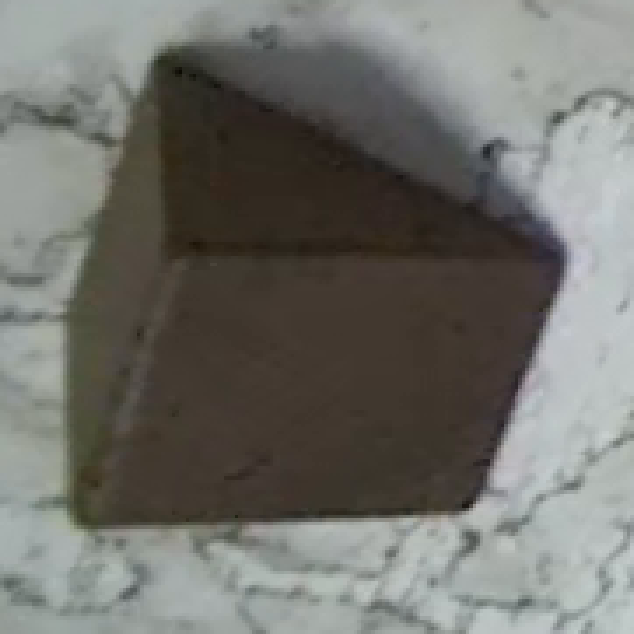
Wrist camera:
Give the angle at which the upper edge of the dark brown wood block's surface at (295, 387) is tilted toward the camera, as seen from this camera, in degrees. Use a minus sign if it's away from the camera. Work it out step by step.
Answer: Normal (right, down, forward): (0.09, 0.62, -0.78)
Result: 40
